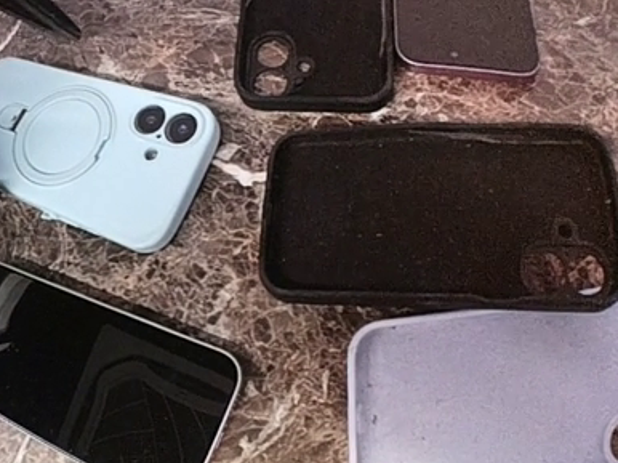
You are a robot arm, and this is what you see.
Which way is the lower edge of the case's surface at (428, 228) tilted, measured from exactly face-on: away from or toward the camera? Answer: toward
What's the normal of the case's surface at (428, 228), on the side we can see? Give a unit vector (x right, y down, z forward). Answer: (-0.14, -0.35, -0.93)
